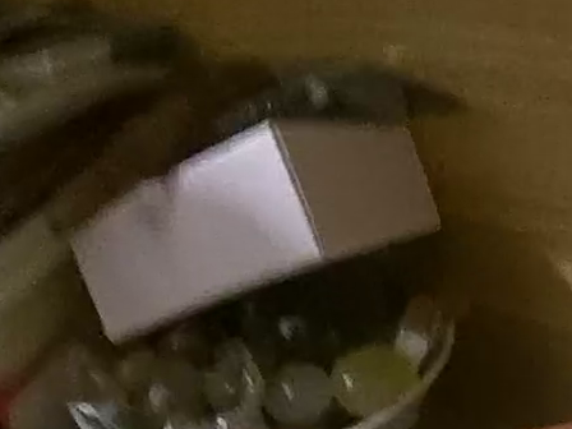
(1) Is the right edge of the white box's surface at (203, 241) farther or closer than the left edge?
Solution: Closer
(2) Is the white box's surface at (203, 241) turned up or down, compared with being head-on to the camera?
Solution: Down
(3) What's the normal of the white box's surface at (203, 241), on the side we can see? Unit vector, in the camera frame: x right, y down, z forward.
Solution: (-0.47, 0.23, -0.85)
